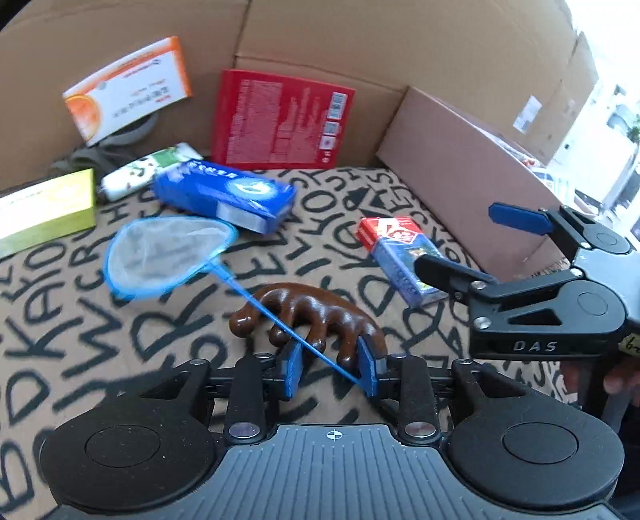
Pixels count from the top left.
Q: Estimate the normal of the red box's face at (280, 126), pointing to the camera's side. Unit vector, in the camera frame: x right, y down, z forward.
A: x=0.50, y=0.59, z=-0.64
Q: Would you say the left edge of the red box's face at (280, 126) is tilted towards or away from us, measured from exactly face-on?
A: towards
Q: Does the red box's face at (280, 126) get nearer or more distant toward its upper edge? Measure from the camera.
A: nearer
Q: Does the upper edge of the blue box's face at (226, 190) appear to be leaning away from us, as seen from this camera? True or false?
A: true
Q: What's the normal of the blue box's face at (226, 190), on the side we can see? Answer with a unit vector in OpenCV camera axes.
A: x=0.26, y=-0.70, z=-0.67
